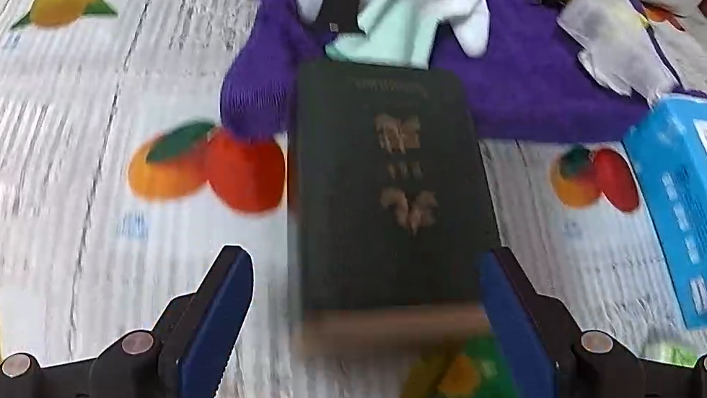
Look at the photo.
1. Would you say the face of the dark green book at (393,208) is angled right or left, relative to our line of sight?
Right
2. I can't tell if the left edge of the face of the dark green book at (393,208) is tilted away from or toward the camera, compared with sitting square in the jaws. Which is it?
Toward
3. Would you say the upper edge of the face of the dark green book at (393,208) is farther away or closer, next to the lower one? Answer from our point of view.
Farther away
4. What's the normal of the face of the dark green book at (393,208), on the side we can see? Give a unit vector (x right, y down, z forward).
x=0.18, y=-0.42, z=-0.89
